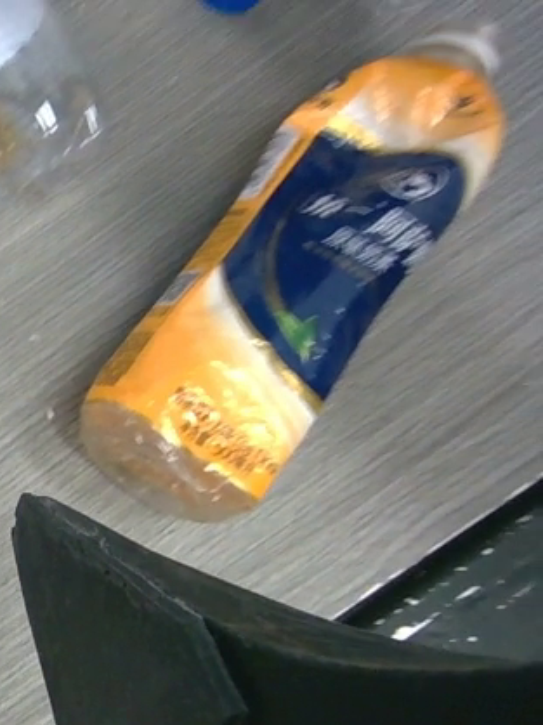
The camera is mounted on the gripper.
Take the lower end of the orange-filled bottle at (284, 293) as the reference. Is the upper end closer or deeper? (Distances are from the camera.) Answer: Deeper.
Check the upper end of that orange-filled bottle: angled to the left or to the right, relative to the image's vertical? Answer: Right.
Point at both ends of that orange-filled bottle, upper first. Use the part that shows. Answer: (478, 25) and (139, 496)
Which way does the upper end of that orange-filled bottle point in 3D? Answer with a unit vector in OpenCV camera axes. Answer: (0.44, -0.73, 0.52)
